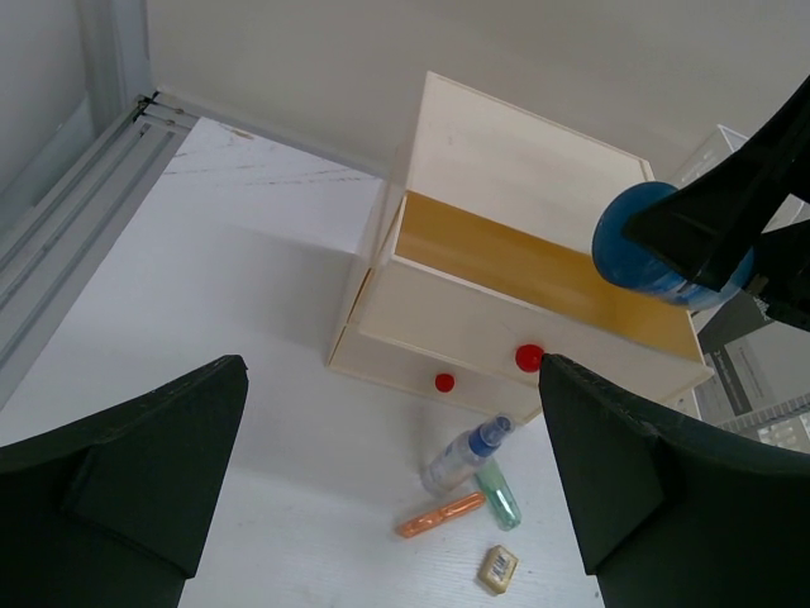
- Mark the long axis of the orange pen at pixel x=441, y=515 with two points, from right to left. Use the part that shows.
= x=485, y=497 and x=397, y=534
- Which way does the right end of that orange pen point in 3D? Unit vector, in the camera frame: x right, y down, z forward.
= [0.90, -0.21, 0.37]
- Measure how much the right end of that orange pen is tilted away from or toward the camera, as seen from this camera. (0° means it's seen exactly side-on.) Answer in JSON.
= {"direction": "away", "degrees": 19}
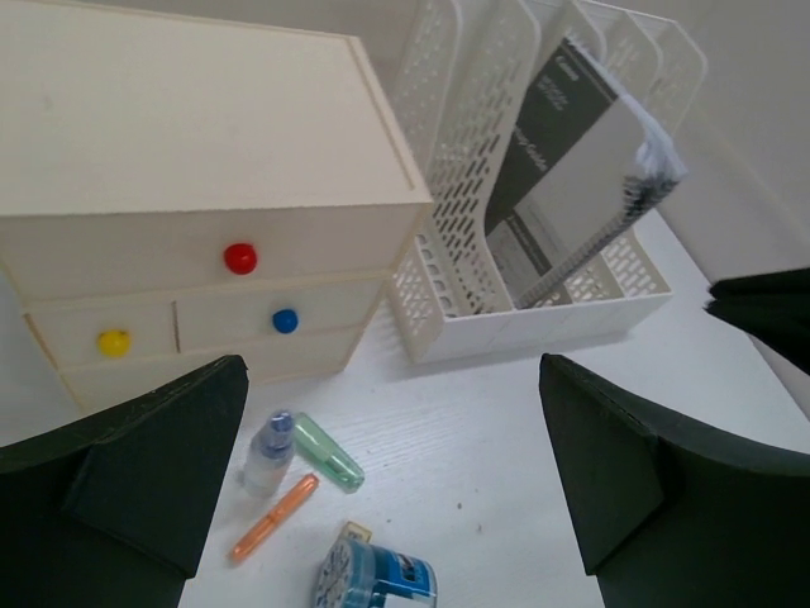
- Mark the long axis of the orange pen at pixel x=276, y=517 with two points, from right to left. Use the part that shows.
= x=316, y=477 and x=231, y=560
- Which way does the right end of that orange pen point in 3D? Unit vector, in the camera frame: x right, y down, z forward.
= [0.66, -0.54, 0.52]
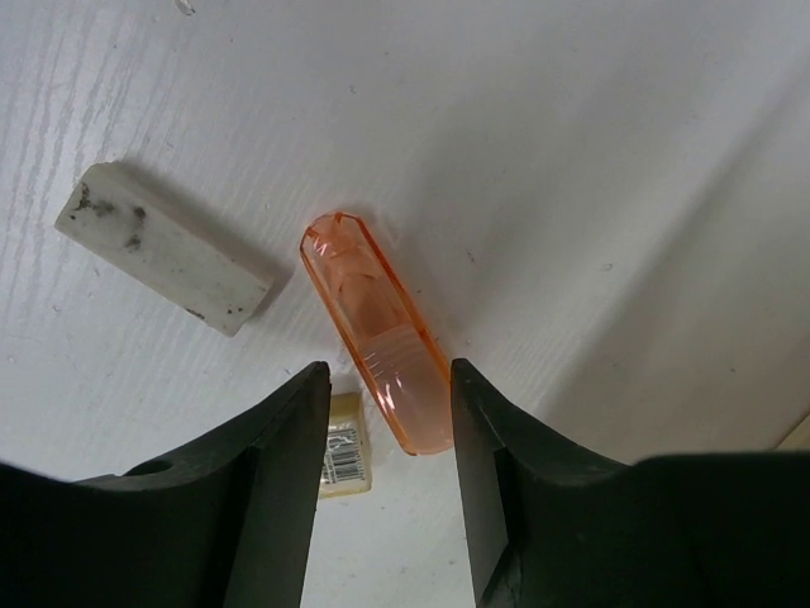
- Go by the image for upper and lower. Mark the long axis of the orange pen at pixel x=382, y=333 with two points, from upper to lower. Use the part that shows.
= x=318, y=218 and x=446, y=449
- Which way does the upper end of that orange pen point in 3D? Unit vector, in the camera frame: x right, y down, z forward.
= [-0.47, -0.87, -0.12]
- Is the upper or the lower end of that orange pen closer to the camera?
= The upper end
